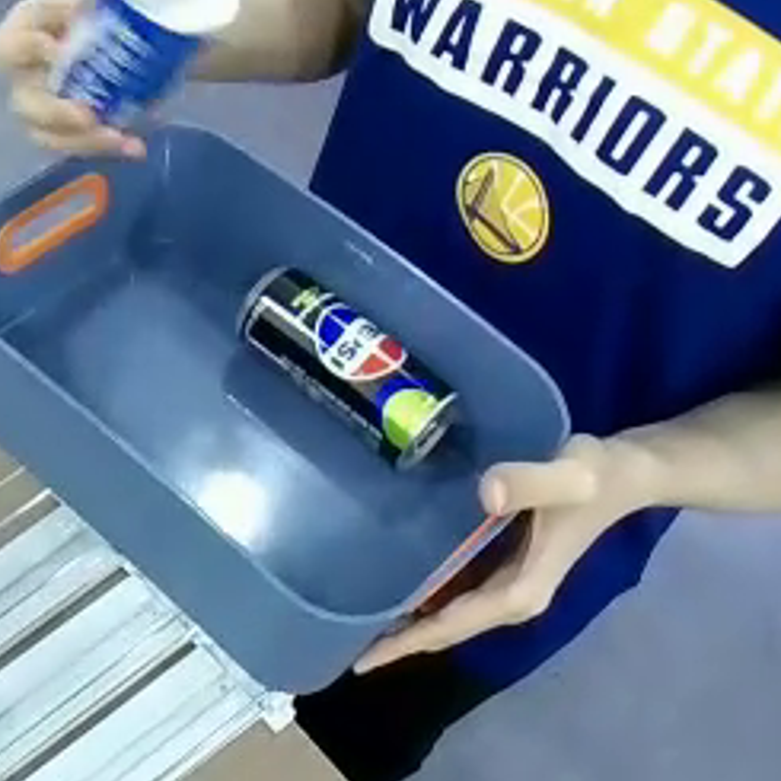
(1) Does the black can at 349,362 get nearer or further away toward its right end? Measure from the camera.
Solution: nearer
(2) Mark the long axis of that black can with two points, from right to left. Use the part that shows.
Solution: 439,441 and 256,287
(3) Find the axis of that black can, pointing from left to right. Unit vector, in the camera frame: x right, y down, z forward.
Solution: x=0.74, y=0.63, z=-0.21
